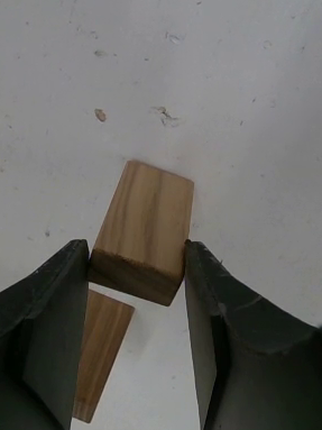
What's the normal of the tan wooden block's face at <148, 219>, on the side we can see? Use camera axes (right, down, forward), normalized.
[0.25, -0.74, -0.63]
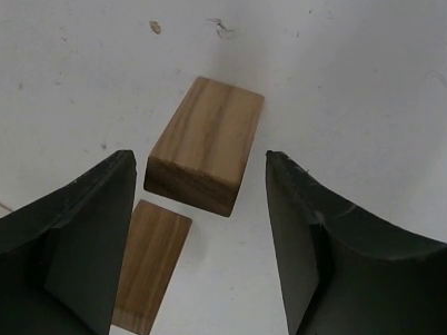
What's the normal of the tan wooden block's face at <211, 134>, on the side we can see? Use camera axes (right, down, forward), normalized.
[0.22, -0.75, -0.62]
